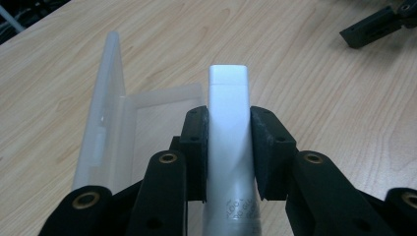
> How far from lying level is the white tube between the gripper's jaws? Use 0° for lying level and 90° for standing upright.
5 deg
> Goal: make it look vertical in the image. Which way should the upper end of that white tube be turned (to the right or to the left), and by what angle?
turn it right by 2 deg
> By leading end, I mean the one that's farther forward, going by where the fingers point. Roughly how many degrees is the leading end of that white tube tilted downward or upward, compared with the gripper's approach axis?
up by 47 deg
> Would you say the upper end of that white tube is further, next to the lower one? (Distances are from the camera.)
yes
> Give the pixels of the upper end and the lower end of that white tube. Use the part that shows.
(227, 64) and (232, 235)
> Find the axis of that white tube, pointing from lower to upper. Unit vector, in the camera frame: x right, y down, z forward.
(0.01, -0.91, 0.42)
